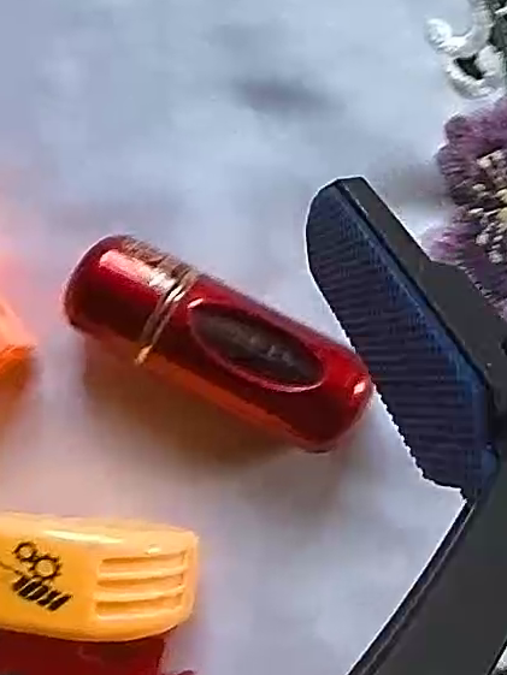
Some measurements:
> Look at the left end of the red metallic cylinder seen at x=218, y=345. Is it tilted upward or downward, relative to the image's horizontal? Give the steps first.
Ends: left x=77, y=266; right x=360, y=416
Result: Upward.
